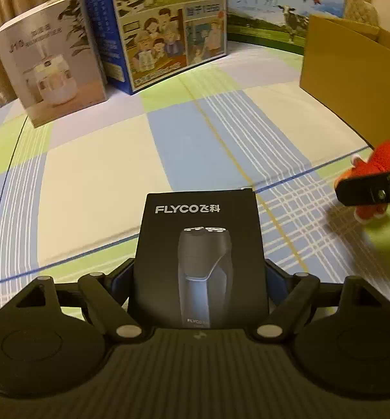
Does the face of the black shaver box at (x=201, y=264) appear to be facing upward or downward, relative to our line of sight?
up
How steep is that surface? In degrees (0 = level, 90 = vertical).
4°
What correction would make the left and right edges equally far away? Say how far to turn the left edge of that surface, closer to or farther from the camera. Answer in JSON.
{"turn": "closer", "degrees": 3}
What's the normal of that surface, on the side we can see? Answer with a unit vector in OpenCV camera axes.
(-0.07, -0.60, -0.80)
